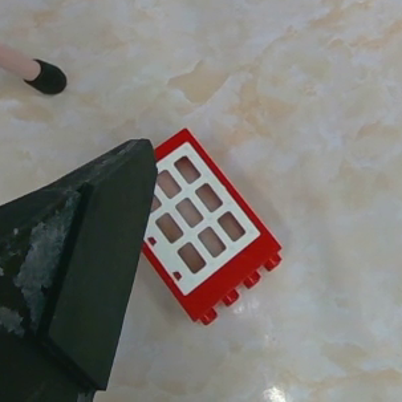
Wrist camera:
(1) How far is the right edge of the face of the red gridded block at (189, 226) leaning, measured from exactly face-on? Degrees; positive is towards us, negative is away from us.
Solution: 4
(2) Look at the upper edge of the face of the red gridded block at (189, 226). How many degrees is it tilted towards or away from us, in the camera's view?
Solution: 9° away
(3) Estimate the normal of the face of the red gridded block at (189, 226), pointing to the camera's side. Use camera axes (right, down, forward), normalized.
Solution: (-0.05, -0.20, -0.98)
